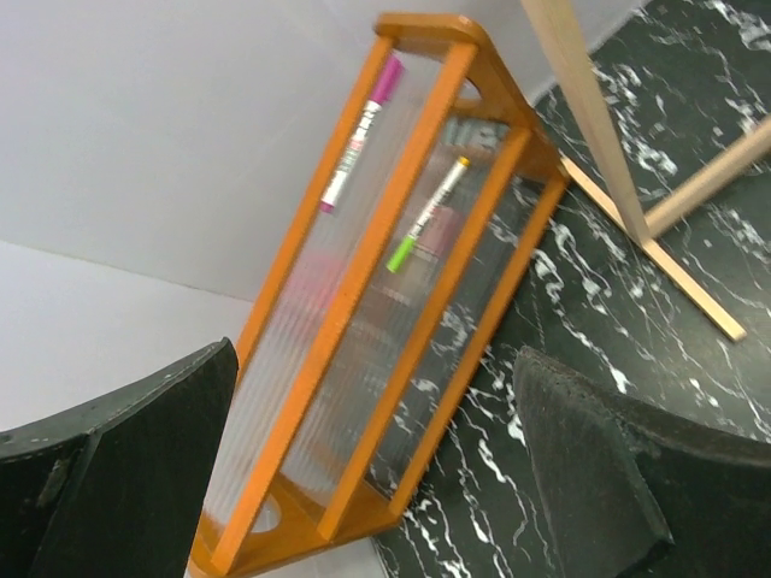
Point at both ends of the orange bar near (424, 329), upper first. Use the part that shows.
(523, 127) and (322, 536)

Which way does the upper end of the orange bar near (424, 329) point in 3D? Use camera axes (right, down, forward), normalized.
[0.43, -0.90, -0.06]

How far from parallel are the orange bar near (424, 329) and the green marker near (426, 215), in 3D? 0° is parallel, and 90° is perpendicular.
10 deg.

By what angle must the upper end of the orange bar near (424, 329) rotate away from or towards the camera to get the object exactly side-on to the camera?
Turn it 7 deg away from the camera.

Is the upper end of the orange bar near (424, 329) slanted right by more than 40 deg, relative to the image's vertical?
Nope.

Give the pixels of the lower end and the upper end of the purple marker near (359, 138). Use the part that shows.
(323, 211) and (397, 58)

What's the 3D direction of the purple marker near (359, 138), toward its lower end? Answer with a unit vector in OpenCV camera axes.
[-0.44, 0.90, 0.02]

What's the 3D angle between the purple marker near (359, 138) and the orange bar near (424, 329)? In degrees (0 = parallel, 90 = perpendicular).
2 deg.

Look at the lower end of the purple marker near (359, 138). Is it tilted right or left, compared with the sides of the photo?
Left.

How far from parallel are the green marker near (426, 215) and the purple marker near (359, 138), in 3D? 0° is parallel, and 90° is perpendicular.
11 deg.

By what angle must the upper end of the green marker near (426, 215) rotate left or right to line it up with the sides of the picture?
Turn it 34 deg left.

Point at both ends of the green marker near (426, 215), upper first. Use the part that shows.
(465, 157) and (389, 270)

